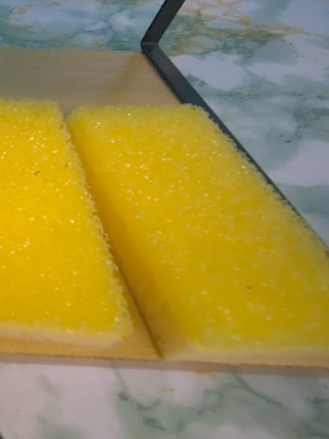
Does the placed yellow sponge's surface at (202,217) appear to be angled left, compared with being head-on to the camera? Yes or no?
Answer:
no
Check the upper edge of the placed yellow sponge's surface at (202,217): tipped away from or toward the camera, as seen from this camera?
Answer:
away
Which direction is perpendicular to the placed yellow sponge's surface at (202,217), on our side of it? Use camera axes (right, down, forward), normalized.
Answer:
(0.53, -0.55, -0.64)
